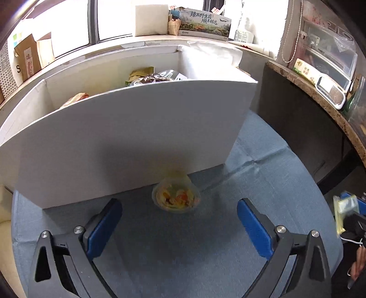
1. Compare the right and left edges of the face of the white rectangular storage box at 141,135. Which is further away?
right
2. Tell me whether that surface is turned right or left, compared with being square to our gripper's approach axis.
right
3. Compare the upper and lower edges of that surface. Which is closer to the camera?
upper
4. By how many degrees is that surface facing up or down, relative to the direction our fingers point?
down by 39°
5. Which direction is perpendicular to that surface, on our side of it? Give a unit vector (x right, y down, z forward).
x=0.36, y=0.72, z=-0.59
